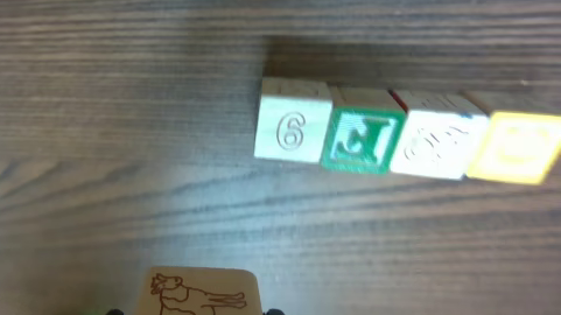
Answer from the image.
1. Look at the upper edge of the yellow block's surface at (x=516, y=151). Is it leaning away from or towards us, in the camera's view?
Towards us
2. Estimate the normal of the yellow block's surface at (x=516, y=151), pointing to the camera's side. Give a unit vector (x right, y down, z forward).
[0.04, 0.44, -0.90]
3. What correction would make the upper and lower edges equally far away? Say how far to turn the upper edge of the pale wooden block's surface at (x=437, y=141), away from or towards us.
Turn it 25 degrees away from us
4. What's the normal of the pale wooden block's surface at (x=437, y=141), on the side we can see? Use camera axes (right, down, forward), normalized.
[0.03, 0.42, -0.90]
